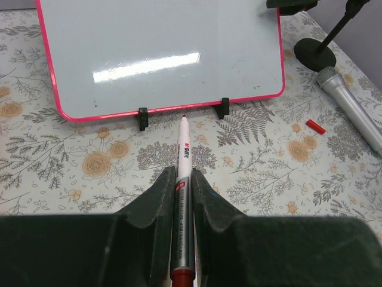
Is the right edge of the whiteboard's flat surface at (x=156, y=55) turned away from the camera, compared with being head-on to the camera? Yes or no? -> Yes
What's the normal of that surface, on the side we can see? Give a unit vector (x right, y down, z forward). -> [0.39, 0.05, -0.92]
